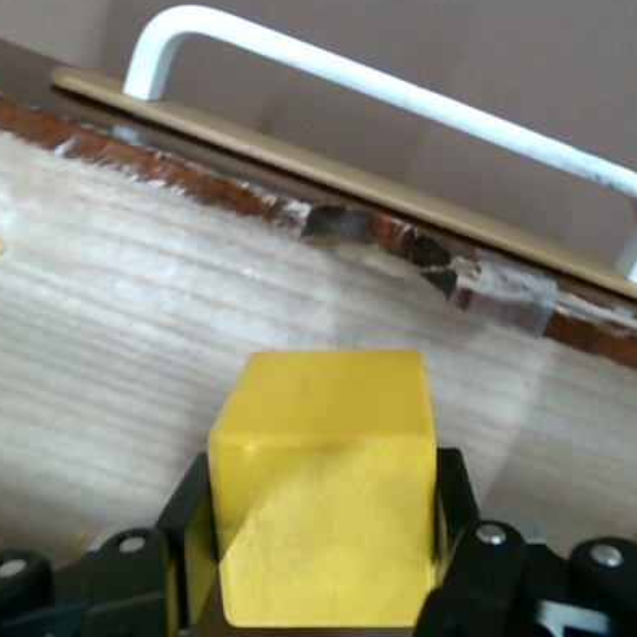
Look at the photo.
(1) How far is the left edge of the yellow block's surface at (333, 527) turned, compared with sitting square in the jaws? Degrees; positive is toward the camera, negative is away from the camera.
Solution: -1
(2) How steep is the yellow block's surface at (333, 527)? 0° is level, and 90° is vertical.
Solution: 9°
